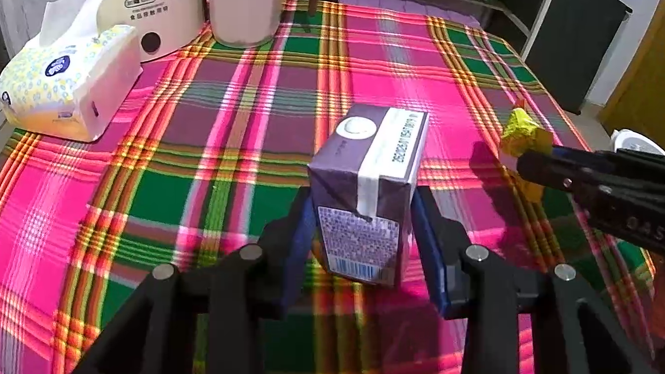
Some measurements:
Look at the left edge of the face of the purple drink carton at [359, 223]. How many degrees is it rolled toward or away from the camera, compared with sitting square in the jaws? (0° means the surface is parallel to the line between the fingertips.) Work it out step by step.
Normal (right, down, forward): [-0.34, 0.64, -0.70]
Line between the fingertips: [1.00, 0.01, -0.08]
Result: 16 deg away

